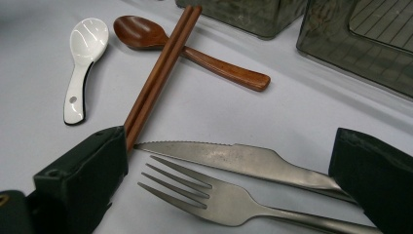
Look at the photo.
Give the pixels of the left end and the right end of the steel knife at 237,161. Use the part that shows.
136,139 and 356,186
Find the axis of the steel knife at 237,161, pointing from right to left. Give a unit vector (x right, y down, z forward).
x=-0.95, y=-0.16, z=0.28
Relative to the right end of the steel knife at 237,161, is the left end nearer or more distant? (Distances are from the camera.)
More distant.
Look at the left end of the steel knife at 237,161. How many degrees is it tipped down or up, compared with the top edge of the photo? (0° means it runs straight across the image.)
12 degrees up.
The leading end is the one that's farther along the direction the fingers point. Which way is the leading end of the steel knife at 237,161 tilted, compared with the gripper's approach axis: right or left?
Left.
